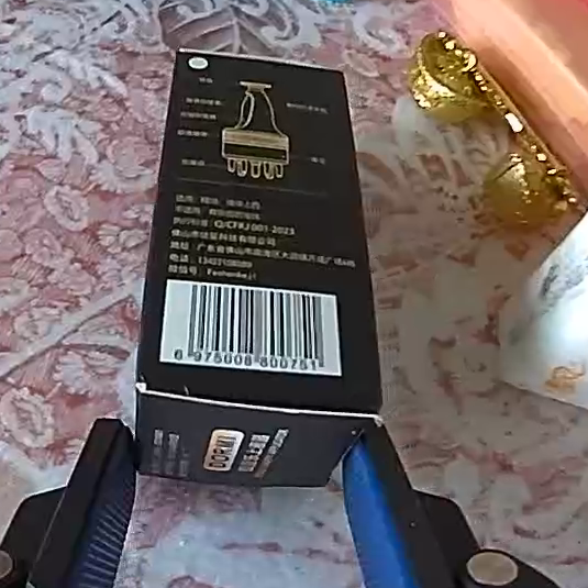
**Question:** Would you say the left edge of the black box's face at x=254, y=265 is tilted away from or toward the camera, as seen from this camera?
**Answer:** toward

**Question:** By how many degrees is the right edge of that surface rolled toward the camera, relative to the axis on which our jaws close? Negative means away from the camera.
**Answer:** -6

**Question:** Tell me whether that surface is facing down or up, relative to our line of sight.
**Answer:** up

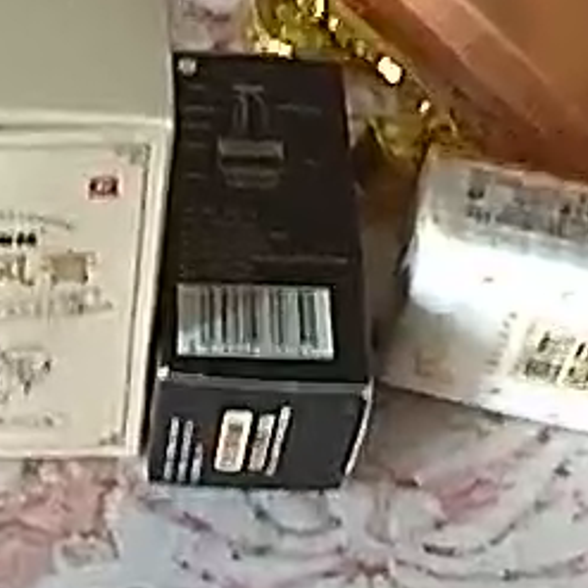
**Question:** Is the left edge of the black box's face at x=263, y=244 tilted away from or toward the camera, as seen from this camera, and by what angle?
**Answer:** 9 degrees toward

